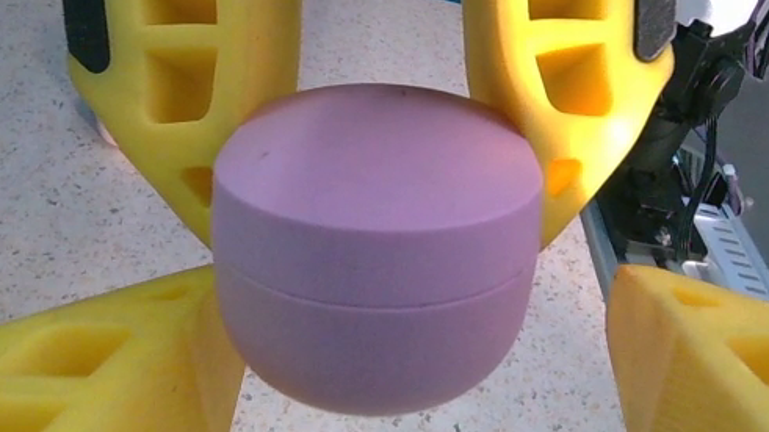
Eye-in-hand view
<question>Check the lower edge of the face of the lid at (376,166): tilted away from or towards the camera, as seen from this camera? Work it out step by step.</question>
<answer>Normal (right, down, forward): [0.03, -0.82, -0.57]
Result: Towards.</answer>
